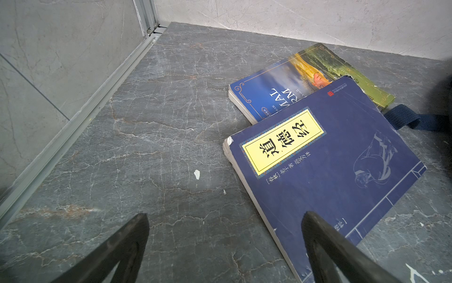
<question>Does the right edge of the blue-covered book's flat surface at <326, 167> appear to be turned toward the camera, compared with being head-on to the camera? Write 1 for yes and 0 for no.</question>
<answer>0</answer>
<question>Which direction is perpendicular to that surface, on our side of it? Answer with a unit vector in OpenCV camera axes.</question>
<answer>x=0.13, y=-0.36, z=-0.92</answer>
